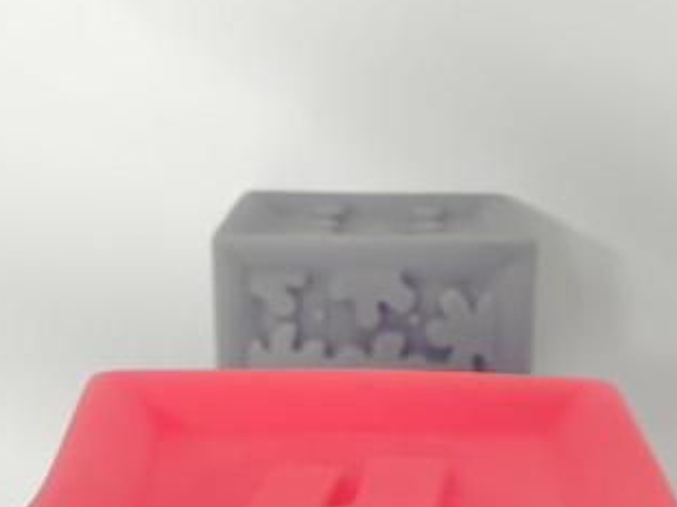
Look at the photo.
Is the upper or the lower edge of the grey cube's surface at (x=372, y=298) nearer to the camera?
upper
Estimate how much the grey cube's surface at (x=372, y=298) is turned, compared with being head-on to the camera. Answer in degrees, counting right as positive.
0
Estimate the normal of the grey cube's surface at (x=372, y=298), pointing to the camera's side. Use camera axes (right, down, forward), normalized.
(-0.03, 0.16, -0.99)
